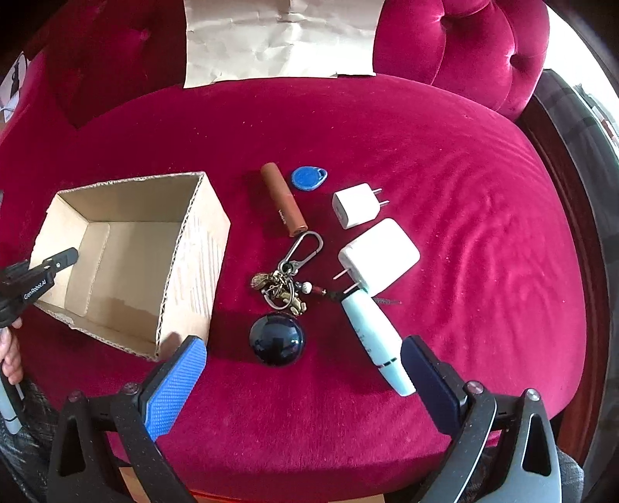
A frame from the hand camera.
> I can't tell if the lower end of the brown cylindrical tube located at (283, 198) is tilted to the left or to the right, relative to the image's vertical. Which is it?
to the right
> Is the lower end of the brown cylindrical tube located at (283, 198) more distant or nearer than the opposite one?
nearer
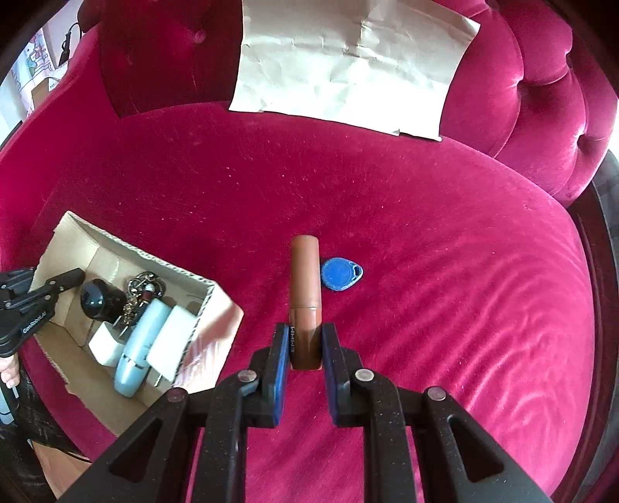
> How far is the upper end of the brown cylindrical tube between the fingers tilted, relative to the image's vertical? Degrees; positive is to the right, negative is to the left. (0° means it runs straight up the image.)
-1
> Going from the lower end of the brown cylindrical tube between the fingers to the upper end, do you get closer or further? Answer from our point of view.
further
